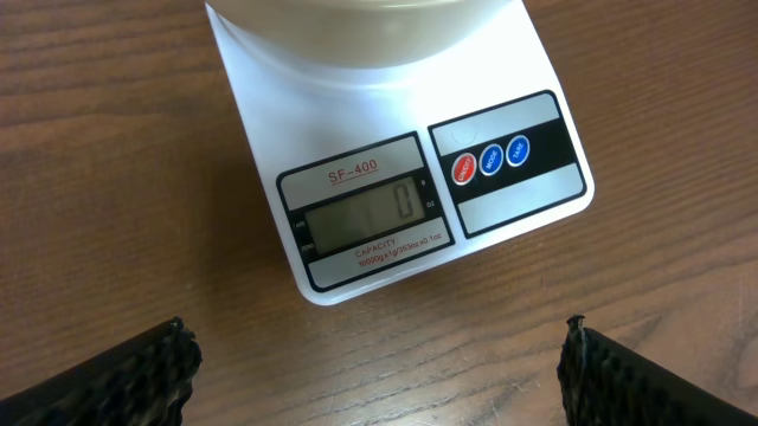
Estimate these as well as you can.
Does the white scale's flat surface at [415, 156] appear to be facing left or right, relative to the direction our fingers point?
Right
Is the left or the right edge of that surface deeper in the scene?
The right edge
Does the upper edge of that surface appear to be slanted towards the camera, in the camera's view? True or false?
False
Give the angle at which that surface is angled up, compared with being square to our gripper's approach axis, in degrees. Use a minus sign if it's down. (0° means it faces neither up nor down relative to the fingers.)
31
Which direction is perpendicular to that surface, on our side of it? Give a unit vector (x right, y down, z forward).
x=0.12, y=-0.08, z=-0.99
